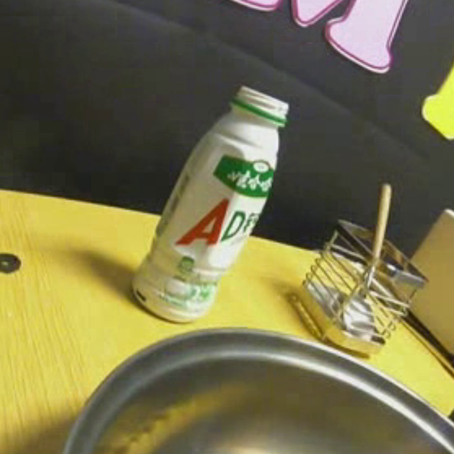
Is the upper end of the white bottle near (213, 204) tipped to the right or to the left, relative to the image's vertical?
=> to the right
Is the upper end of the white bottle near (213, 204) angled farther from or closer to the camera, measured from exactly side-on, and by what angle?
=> 10° closer to the camera
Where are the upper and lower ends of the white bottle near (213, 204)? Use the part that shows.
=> (266, 95) and (155, 313)
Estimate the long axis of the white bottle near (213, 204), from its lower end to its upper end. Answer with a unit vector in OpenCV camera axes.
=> (0.43, -0.88, -0.19)
